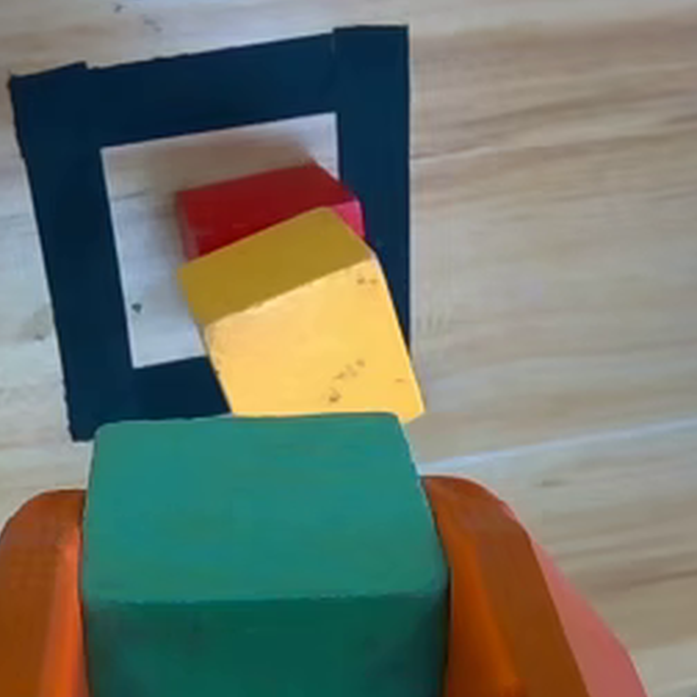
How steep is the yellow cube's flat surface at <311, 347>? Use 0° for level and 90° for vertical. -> 1 deg.
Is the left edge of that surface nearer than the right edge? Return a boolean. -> True
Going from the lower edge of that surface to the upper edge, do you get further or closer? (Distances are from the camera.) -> Closer.
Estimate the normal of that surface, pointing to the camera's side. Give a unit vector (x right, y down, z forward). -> [0.26, 0.38, -0.89]
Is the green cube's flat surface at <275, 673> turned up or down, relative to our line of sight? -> Down.
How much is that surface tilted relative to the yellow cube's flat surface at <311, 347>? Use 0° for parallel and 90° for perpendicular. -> 8 deg.
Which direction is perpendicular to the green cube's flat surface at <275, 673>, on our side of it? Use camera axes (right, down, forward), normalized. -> [0.13, 0.36, -0.92]
